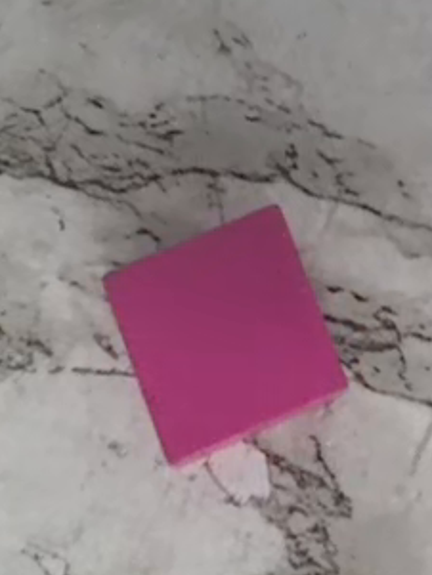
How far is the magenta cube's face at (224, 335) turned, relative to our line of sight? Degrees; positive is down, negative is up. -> -6
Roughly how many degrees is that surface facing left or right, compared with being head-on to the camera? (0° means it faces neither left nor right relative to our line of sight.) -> 2 degrees left
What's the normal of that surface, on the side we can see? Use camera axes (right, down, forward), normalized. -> [-0.04, -0.13, -0.99]
